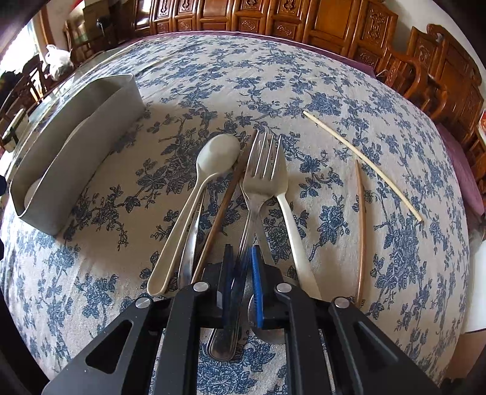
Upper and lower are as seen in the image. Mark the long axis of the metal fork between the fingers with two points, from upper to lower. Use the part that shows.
267,133 and 222,361
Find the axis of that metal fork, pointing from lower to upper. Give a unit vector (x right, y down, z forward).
[0.19, -0.89, 0.42]
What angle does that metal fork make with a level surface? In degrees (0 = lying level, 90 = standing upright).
2°
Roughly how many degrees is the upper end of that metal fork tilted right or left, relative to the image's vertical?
Right by 11°
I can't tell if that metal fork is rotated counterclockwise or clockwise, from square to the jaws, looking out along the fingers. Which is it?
Clockwise
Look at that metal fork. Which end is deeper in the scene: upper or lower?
Upper
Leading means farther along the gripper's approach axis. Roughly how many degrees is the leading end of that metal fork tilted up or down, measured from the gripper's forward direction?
Up by 52°
